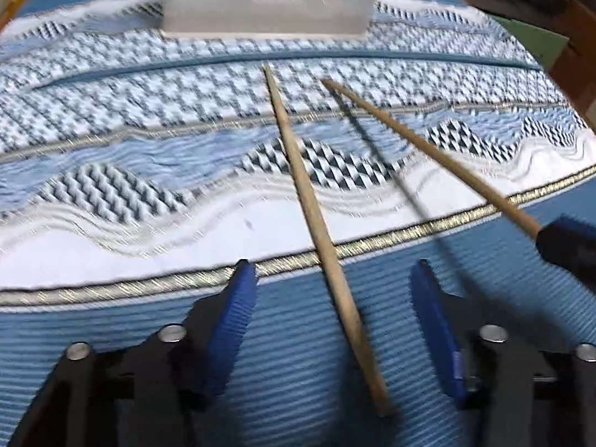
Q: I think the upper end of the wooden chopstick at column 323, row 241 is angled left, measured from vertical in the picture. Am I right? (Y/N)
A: Y
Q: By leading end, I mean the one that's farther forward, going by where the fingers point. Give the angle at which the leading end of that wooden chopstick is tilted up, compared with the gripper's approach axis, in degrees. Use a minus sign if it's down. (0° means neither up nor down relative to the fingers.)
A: 41
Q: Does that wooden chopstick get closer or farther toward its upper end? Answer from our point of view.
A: farther
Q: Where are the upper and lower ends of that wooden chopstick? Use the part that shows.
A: column 264, row 64 and column 386, row 415
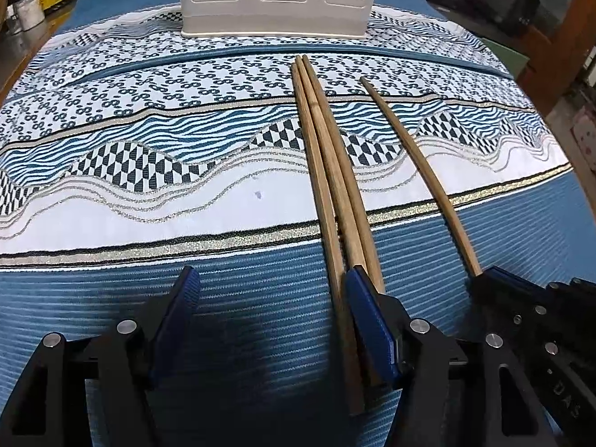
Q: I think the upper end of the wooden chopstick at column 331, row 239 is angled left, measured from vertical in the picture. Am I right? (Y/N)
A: Y
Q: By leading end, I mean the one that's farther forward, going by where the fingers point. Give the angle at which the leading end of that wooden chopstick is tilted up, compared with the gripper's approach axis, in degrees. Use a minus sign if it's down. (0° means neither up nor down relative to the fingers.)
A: 46
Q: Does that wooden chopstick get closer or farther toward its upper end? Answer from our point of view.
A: farther
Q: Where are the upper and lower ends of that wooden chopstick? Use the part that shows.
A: column 291, row 64 and column 355, row 415
